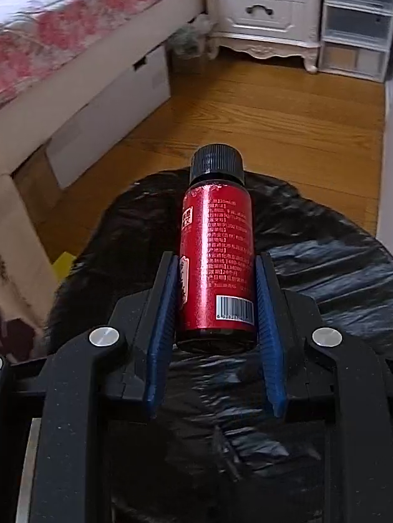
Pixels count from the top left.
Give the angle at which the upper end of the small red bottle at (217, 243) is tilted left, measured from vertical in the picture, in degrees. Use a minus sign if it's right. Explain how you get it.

Ends: upper (218, 143); lower (215, 342)
Result: -1

